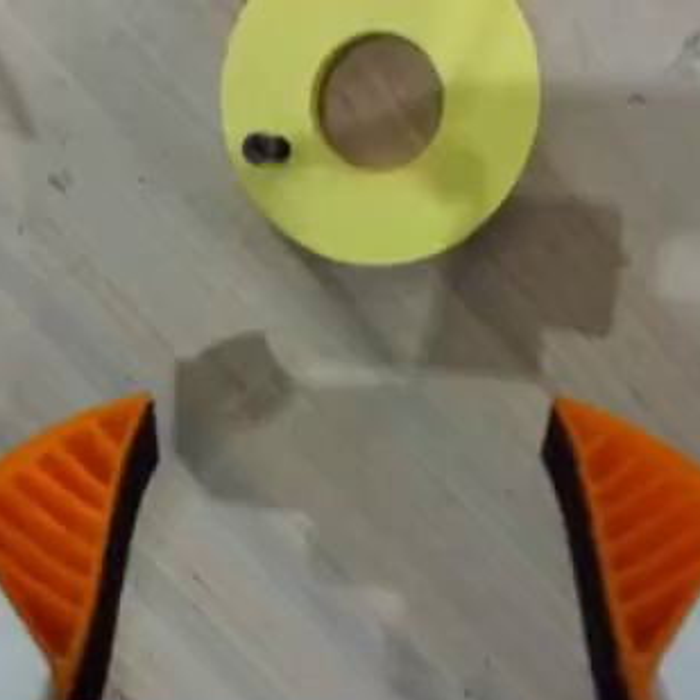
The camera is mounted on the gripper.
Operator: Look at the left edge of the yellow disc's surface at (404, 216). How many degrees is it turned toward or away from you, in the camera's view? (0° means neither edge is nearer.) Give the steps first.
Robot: Normal (right, down, forward): (-0.12, 0.23, -0.97)
Result: Away by 3°.
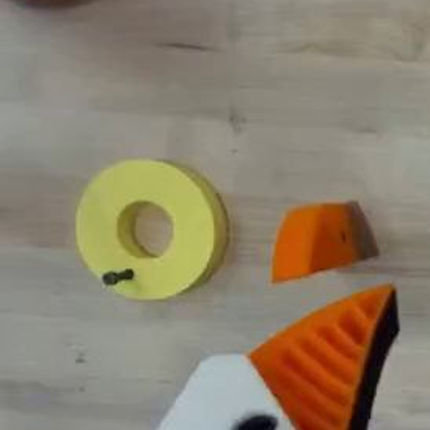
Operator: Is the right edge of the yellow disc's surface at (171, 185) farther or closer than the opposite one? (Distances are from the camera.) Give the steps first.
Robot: Normal (right, down, forward): (-0.48, 0.02, -0.88)
Result: Closer.
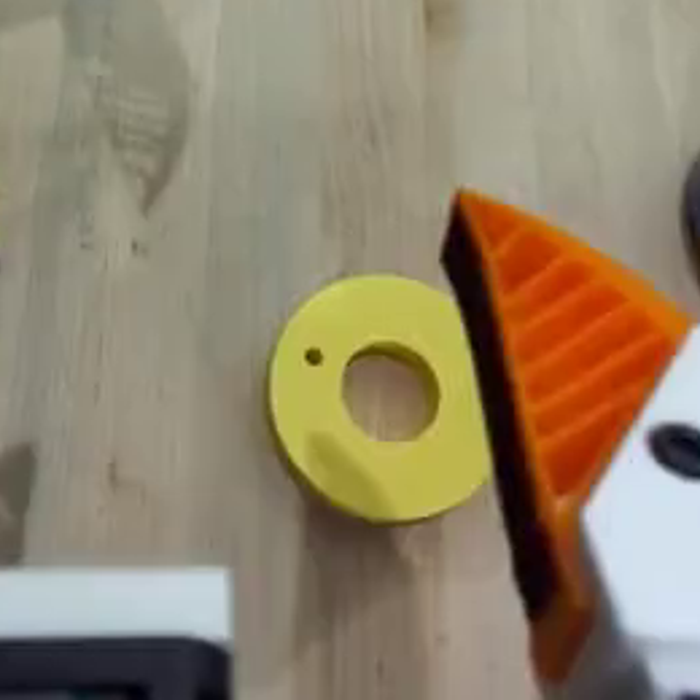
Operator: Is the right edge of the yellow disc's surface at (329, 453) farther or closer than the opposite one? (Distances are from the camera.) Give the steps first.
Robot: Normal (right, down, forward): (0.24, -0.27, -0.93)
Result: Farther.
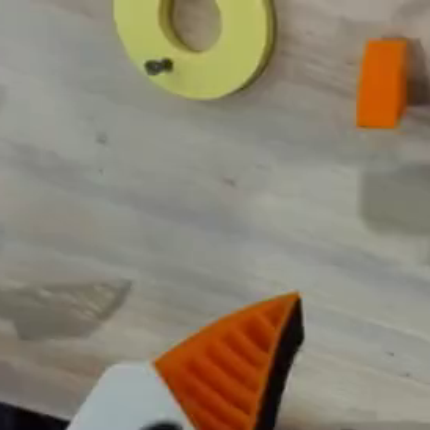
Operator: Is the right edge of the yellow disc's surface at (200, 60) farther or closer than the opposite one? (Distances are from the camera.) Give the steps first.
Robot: Normal (right, down, forward): (-0.35, 0.31, -0.88)
Result: Closer.
